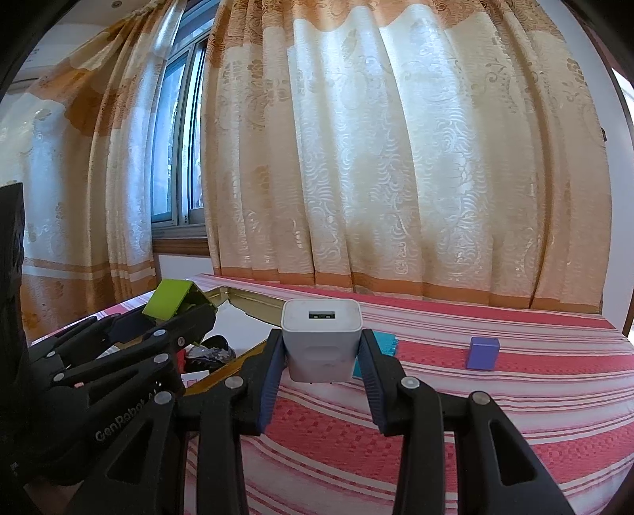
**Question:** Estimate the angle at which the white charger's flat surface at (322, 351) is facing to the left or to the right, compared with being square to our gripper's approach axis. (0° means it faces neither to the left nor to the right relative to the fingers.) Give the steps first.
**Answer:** Normal (right, down, forward): [-0.03, 0.33, -0.94]
Fingers: [0.01, -0.20, 0.98]
Result: left by 1°

